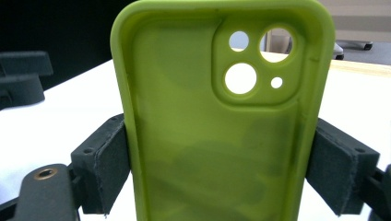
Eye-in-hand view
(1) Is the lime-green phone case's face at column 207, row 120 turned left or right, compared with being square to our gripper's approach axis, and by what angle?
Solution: 3° left
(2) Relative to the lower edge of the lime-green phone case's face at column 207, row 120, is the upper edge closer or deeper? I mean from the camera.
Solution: closer
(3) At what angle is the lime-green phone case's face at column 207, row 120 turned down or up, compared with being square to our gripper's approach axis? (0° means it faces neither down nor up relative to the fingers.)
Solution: 0°
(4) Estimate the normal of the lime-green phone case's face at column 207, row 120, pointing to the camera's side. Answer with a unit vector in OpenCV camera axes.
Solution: x=-0.05, y=0.29, z=-0.95
